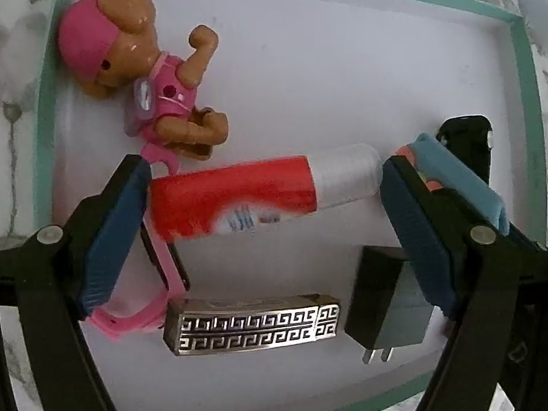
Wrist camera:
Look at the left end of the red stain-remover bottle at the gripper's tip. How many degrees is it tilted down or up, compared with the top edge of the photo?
Down by 13 degrees.
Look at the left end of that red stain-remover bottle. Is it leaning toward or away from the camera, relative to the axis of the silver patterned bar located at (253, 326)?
Away.
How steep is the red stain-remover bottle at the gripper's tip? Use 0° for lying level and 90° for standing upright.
7 degrees.
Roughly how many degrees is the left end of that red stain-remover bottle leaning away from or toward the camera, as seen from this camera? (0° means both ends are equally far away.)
Toward by 12 degrees.
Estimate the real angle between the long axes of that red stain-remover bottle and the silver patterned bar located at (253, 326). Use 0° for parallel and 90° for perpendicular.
29 degrees.
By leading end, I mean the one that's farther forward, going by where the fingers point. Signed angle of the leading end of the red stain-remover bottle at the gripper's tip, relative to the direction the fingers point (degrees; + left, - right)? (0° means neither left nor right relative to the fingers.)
-75
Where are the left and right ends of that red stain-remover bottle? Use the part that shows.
(151, 215) and (381, 162)
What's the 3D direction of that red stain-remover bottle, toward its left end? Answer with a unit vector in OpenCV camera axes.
[-0.95, 0.23, -0.19]
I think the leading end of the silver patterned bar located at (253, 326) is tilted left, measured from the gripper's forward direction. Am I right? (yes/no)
No.
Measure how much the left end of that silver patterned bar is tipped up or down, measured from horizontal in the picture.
Down by 6 degrees.
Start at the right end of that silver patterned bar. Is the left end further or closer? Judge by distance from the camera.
Closer.
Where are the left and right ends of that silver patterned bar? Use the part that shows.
(163, 330) and (341, 312)
